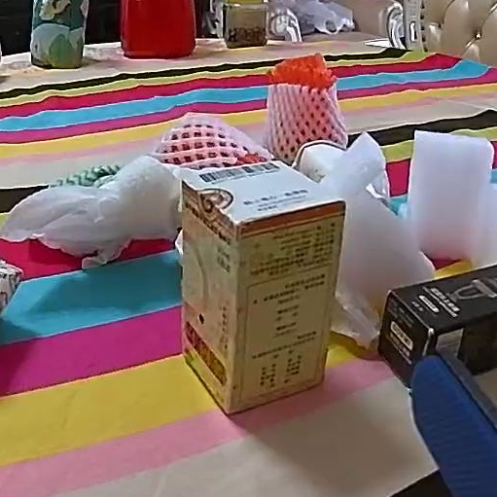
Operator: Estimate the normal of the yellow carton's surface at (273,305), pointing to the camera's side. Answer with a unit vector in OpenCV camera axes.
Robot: (0.47, 0.44, -0.76)
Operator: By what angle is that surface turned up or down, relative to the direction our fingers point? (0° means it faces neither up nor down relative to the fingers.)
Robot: 7° down
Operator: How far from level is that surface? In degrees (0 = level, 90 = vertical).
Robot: 89°
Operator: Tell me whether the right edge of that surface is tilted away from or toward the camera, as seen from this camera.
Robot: away from the camera
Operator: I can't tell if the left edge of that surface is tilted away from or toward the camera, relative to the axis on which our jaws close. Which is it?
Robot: toward the camera
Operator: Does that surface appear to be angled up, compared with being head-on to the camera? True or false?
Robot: false
